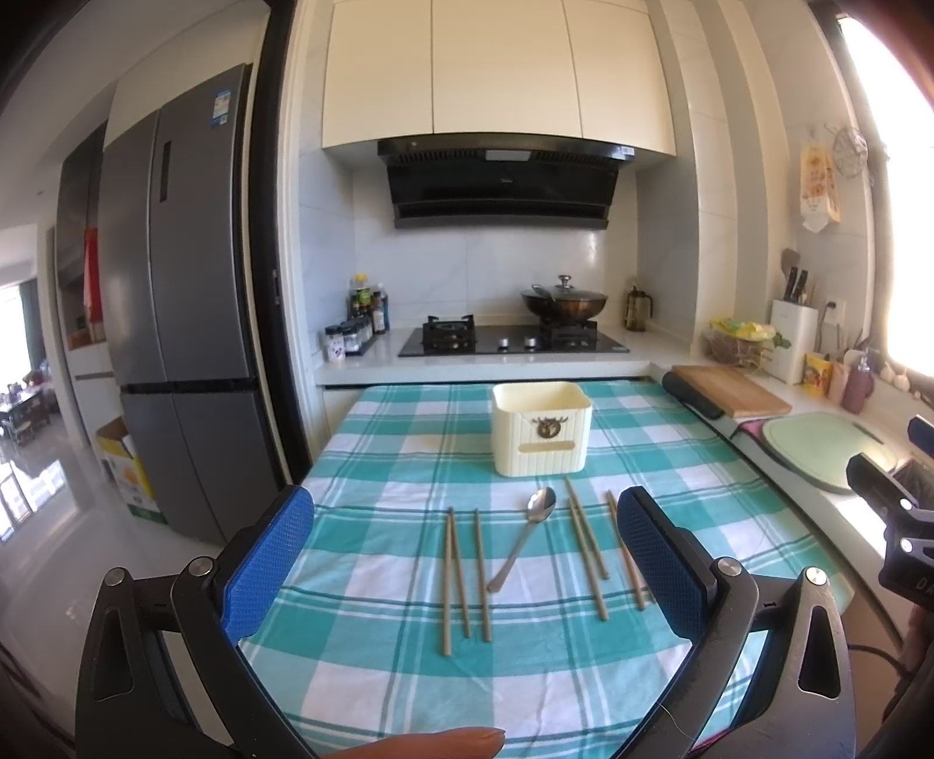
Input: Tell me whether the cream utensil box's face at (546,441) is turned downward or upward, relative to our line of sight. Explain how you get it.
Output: Normal (right, down, forward): [0.02, 0.34, -0.94]
Result: Down
